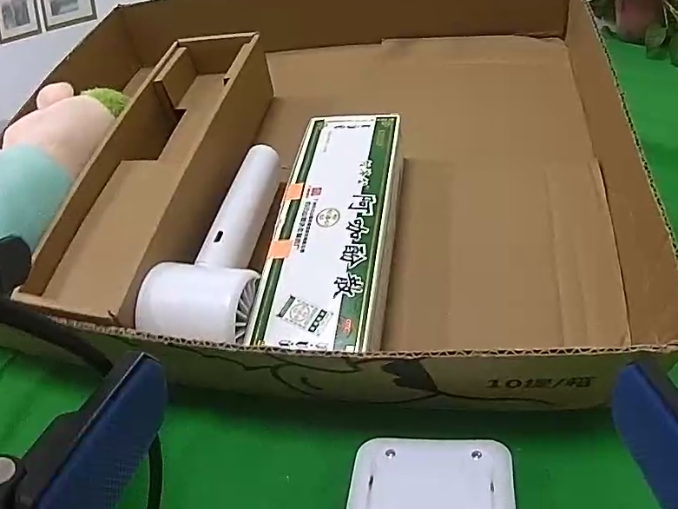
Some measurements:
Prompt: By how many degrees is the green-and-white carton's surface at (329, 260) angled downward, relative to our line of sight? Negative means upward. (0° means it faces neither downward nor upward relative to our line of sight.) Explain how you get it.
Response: Normal (right, down, forward): (-0.15, -0.59, -0.79)
Result: -36

